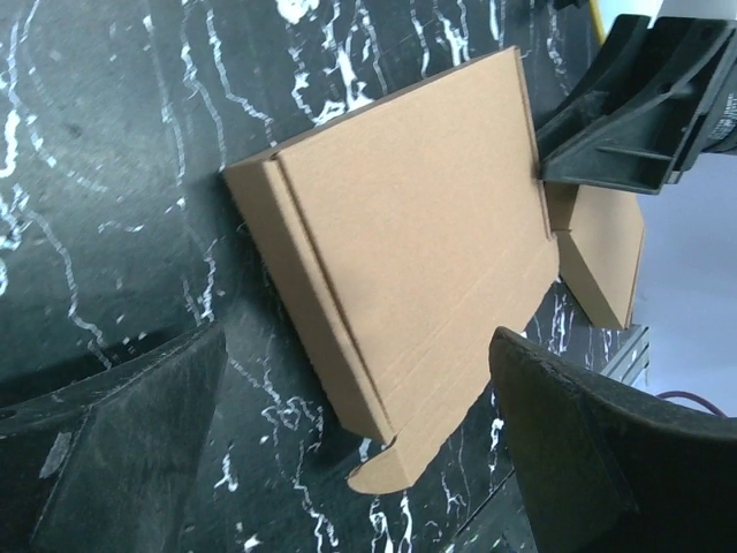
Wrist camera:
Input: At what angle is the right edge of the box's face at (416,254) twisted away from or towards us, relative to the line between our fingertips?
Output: Away from us by 46 degrees.
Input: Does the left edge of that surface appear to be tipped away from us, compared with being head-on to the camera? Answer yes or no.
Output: No.
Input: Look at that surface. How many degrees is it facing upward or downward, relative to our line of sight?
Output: 0 degrees.
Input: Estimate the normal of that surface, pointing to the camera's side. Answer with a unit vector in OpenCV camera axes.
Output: (0.73, 0.04, -0.68)
